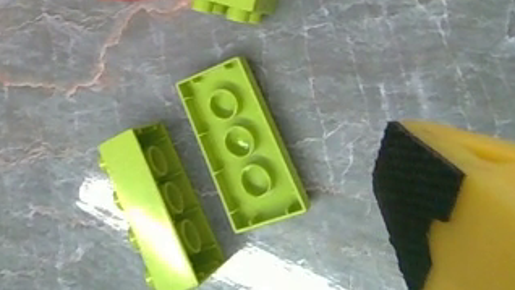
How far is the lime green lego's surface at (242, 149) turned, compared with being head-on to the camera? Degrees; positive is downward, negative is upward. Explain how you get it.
Normal (right, down, forward): [-0.27, 0.11, -0.96]
Result: 7
